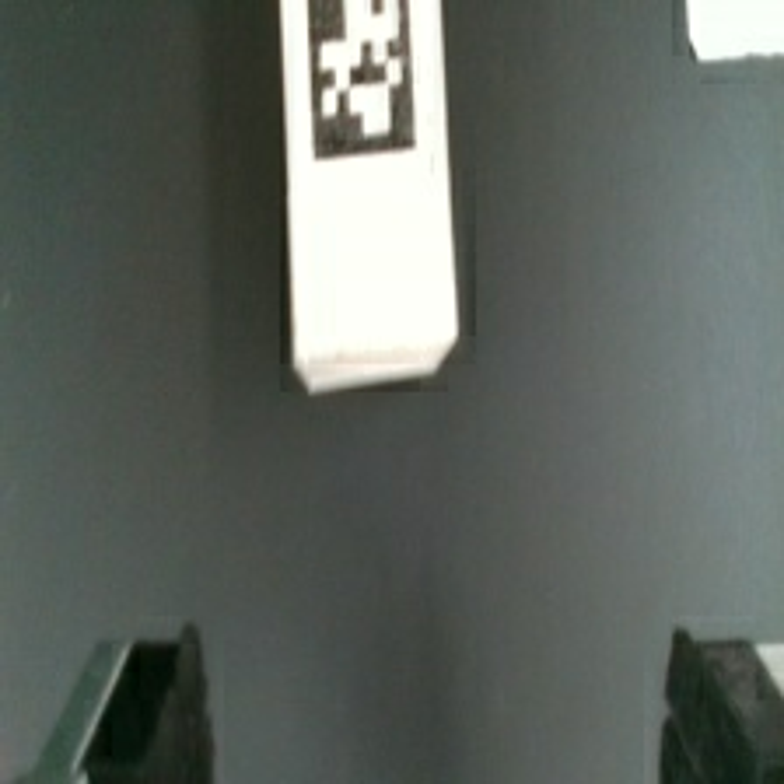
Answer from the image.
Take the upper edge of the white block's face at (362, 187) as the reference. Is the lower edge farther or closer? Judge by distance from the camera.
Closer

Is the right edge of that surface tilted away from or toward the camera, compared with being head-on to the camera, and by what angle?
1° away

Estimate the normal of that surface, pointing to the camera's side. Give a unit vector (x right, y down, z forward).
(0.06, -0.11, -0.99)

